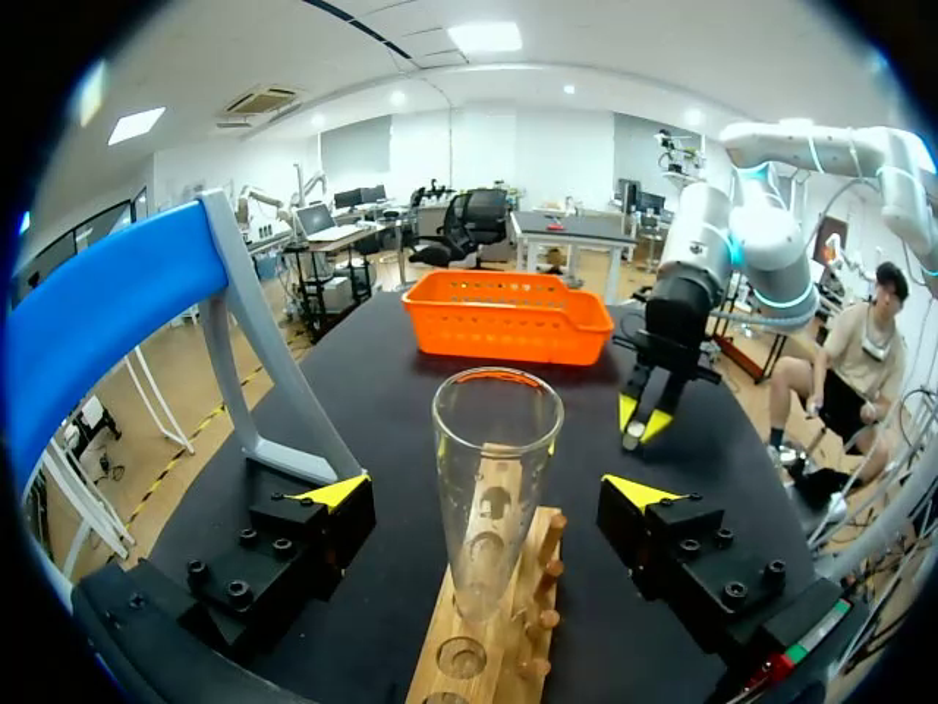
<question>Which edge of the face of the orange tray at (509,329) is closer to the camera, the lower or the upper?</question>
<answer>The upper edge</answer>
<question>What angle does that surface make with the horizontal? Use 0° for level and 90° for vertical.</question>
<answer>81°</answer>
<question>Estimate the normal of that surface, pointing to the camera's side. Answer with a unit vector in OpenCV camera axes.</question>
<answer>(-0.18, 0.63, -0.75)</answer>
